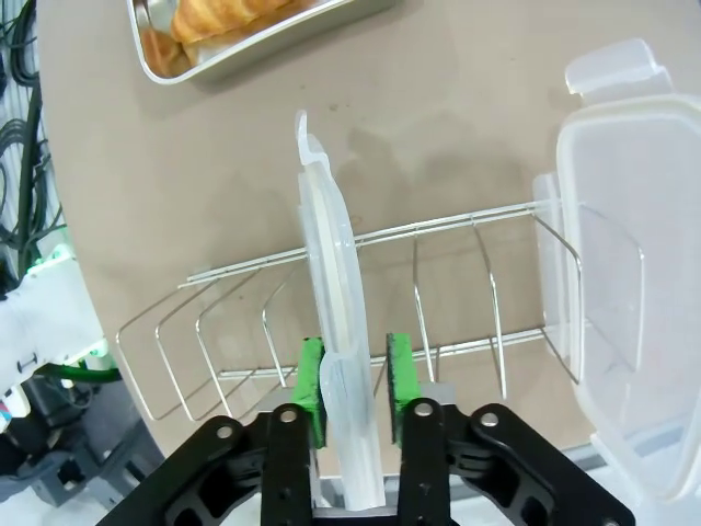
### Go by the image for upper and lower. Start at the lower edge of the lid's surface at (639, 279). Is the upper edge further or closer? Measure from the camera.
Closer.

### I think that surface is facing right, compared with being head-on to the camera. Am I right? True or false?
False.

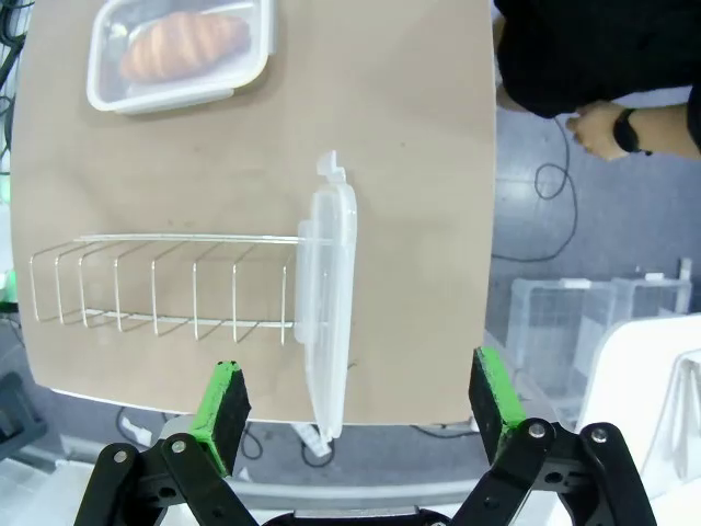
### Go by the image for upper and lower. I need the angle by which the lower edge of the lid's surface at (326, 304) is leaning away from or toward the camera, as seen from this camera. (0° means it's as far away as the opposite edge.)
2° toward the camera.

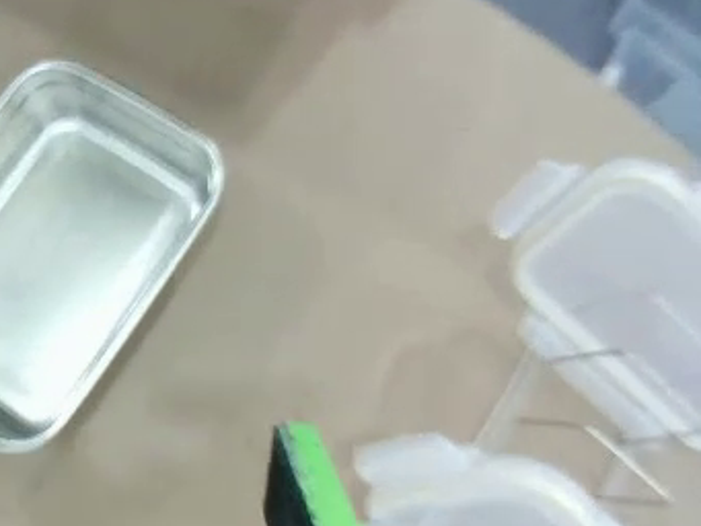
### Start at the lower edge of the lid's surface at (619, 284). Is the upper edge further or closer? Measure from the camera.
Closer.

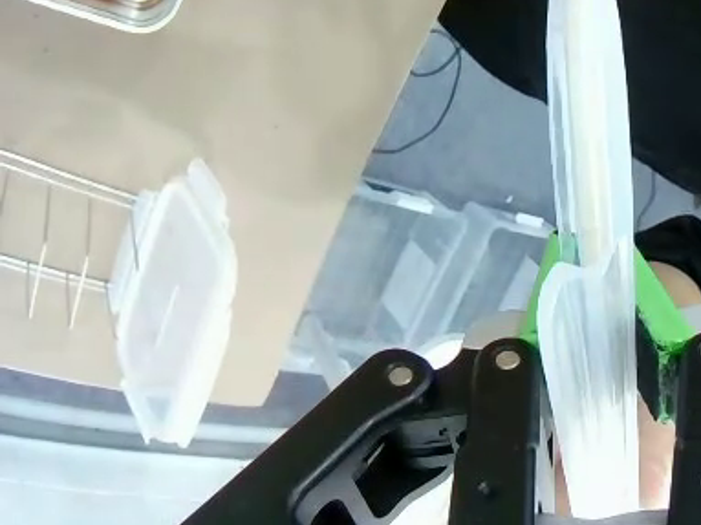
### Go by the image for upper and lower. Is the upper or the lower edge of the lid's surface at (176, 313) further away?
The upper edge.

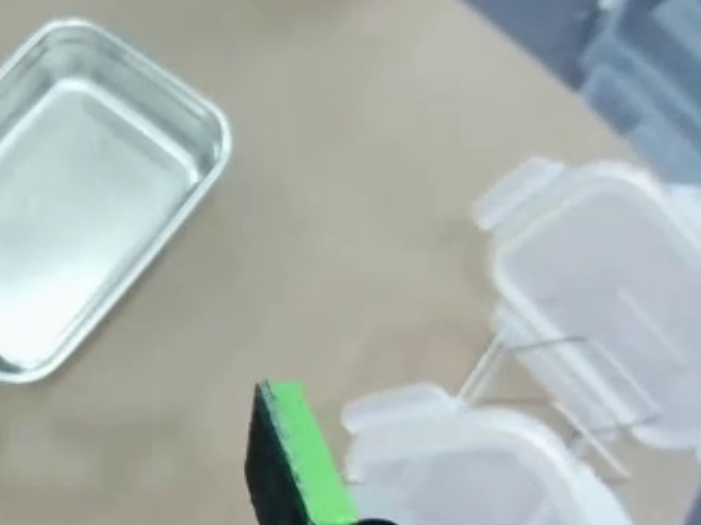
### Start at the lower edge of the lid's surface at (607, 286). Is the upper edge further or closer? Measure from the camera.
Closer.

